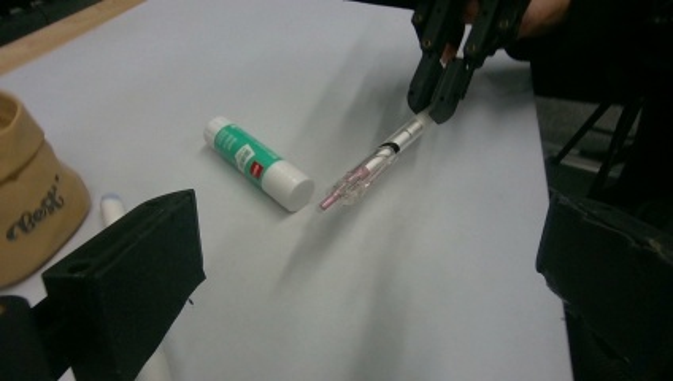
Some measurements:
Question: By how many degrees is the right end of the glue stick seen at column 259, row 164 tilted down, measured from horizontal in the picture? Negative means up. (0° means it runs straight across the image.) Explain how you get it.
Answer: Ends: right column 308, row 200; left column 207, row 124
Result: 37

